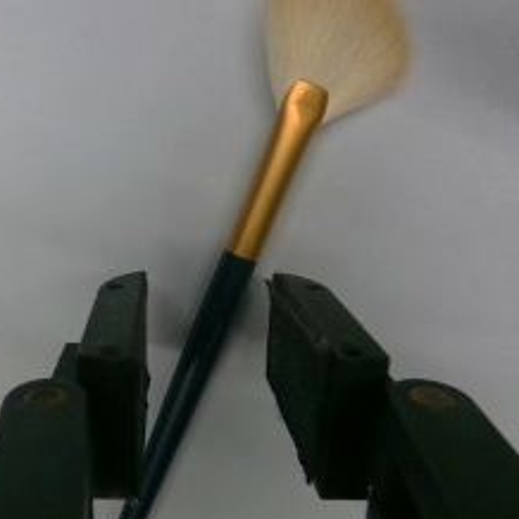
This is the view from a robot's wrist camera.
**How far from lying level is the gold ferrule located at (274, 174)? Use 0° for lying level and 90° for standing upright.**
1 degree

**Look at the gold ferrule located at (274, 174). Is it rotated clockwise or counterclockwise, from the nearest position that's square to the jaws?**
CW

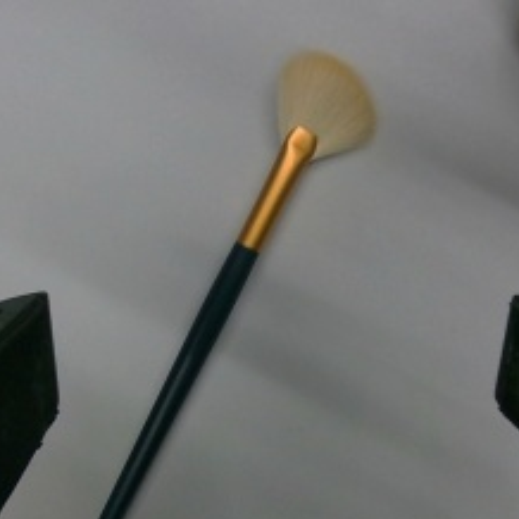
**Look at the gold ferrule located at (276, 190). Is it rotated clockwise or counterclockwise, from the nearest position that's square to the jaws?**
CW

